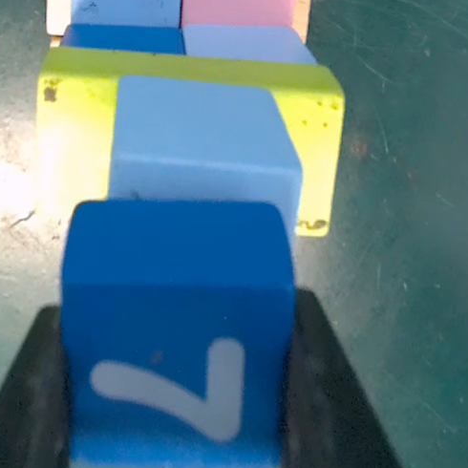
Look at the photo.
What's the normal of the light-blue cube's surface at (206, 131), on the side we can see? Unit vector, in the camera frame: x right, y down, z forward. x=0.12, y=-0.76, z=-0.64
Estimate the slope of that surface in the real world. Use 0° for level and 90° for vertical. 83 degrees.
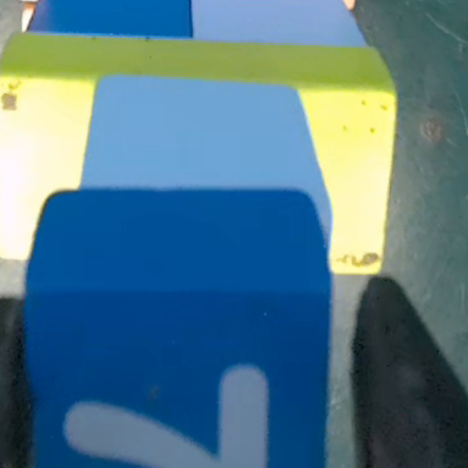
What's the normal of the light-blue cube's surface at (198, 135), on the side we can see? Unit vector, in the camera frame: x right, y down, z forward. x=0.08, y=-0.86, z=-0.51
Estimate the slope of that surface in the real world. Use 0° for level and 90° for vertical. 86 degrees.
